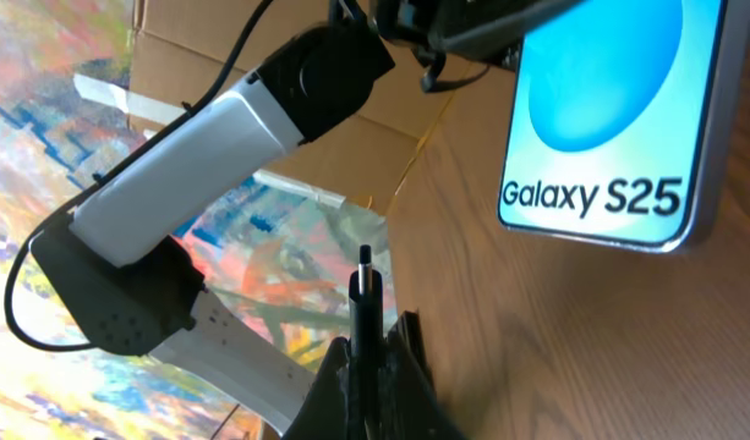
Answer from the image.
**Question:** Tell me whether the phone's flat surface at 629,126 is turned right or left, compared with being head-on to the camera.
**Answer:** left

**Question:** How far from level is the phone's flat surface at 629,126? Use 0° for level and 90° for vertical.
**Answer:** 10°

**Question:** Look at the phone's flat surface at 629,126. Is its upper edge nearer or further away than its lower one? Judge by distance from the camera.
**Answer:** further away

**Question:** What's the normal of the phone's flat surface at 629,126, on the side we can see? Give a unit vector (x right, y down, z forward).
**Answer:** x=-0.94, y=-0.13, z=-0.32

